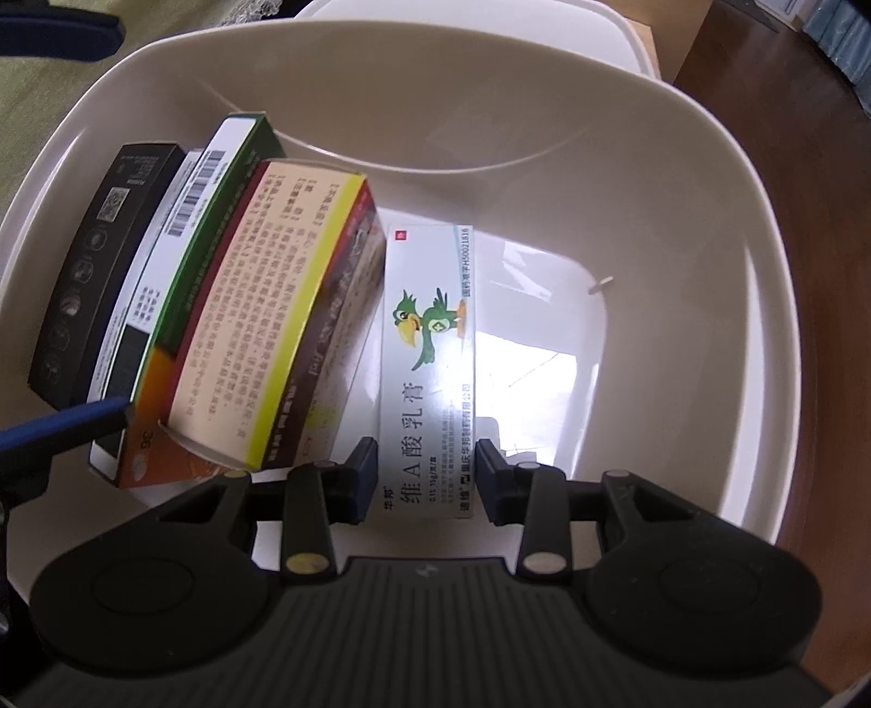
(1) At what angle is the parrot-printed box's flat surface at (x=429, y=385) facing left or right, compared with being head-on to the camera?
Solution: left by 1 degree
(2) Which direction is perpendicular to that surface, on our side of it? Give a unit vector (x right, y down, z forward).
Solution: (-0.01, -0.17, -0.99)
